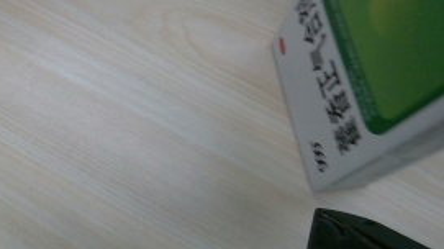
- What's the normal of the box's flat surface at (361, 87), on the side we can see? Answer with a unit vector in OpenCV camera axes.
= x=-0.94, y=0.09, z=-0.33
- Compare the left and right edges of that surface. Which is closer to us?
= The right edge.
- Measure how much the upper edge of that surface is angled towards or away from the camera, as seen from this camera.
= Towards the camera by 4°.
